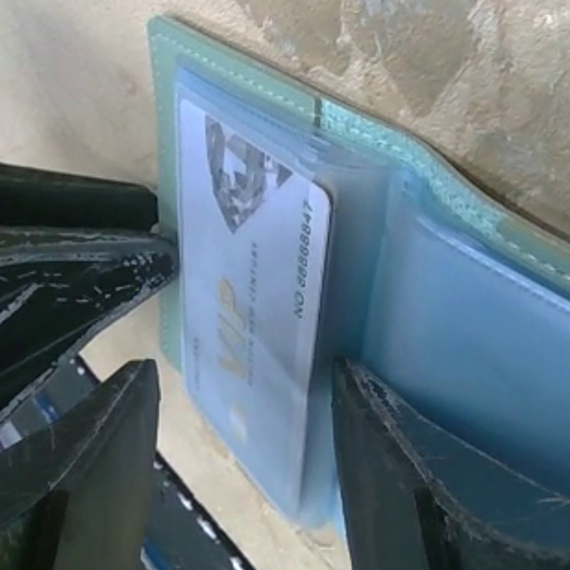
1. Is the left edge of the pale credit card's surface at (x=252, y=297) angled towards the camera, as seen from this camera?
No
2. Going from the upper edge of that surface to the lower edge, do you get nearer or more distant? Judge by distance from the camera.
More distant
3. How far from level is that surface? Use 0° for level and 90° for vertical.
2°
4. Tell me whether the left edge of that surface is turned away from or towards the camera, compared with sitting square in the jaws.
Away
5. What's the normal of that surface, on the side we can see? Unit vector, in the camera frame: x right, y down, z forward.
x=-0.78, y=0.33, z=-0.53
